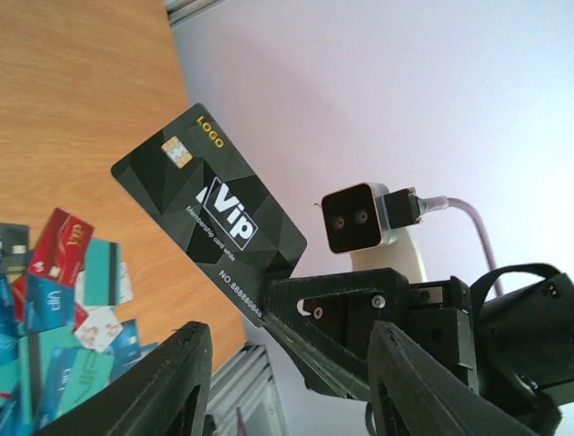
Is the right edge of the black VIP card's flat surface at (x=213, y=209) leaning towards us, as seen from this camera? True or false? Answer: False.
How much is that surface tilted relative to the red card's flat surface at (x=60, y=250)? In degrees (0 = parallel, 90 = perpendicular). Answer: 21 degrees.
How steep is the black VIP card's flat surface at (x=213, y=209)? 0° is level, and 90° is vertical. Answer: 21 degrees.
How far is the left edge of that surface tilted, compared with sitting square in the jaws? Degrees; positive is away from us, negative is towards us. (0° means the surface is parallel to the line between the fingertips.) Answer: -44
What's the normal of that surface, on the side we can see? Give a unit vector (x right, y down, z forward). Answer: [0.69, -0.20, -0.70]
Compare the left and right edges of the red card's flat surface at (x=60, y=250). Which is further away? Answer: The right edge.
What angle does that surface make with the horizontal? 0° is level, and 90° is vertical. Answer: 4 degrees.
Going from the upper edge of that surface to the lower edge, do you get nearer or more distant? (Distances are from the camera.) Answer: Nearer.
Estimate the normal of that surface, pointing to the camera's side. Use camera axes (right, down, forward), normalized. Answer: [0.88, -0.25, -0.40]
